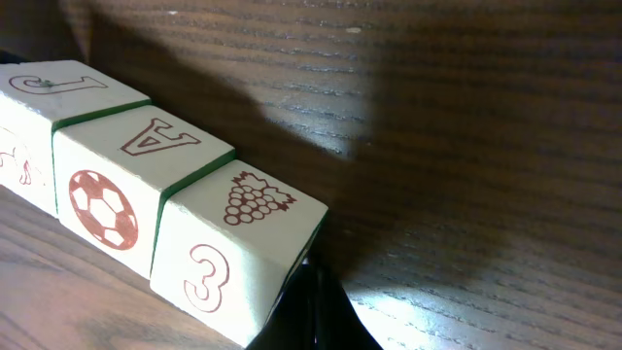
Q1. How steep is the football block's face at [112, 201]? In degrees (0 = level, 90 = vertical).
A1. 1°.

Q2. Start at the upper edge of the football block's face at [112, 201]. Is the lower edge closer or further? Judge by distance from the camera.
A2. Further.

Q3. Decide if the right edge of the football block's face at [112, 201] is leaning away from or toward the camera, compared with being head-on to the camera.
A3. Toward.

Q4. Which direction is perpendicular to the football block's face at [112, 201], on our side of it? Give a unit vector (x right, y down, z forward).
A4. [-0.36, 0.33, -0.87]

